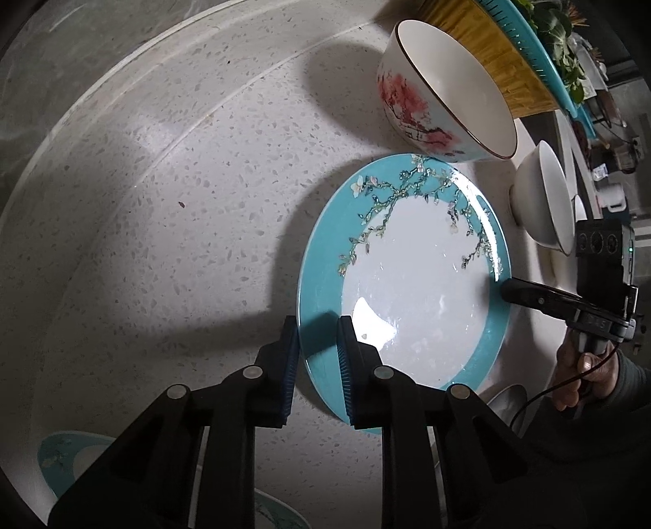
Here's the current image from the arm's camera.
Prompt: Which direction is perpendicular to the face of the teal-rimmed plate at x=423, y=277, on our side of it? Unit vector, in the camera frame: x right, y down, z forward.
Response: x=0.33, y=-0.01, z=-0.94

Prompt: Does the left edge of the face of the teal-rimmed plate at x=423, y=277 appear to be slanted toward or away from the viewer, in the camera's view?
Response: toward

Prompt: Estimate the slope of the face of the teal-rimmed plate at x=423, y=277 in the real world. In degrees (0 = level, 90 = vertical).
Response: 1°

